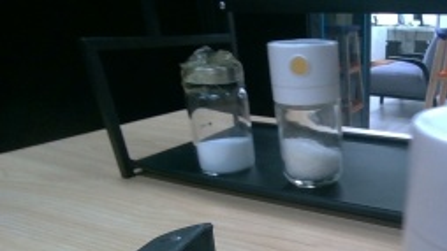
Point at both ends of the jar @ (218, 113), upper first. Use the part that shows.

(208, 48) and (228, 173)

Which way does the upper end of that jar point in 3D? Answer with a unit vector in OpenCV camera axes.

(-0.11, -0.97, -0.21)

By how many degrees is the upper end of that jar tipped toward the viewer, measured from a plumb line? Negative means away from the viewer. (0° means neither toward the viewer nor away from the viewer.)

-2

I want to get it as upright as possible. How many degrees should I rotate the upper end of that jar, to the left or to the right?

0°

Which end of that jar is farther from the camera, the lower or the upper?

the lower end

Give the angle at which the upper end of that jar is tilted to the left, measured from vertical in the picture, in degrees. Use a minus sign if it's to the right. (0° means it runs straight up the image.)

9

